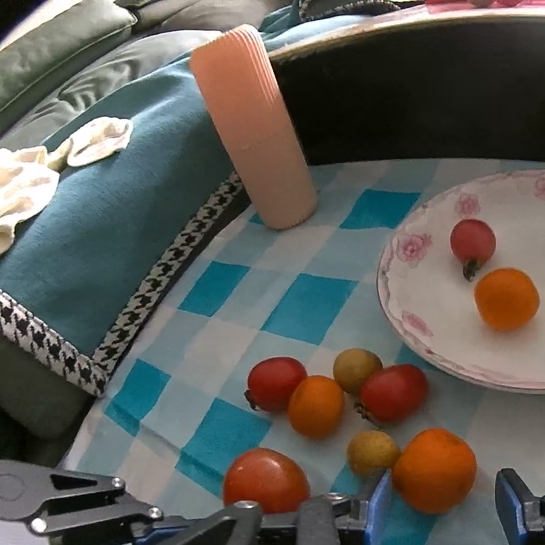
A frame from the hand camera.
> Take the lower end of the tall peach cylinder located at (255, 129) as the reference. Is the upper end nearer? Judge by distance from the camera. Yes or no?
Yes.
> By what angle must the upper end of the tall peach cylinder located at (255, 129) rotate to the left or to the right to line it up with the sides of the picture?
Turn it right by 22°.
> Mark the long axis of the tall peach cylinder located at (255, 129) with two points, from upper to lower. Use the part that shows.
(219, 35) and (296, 224)
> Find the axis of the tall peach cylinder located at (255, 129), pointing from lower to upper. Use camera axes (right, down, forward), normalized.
(-0.42, -0.72, -0.55)
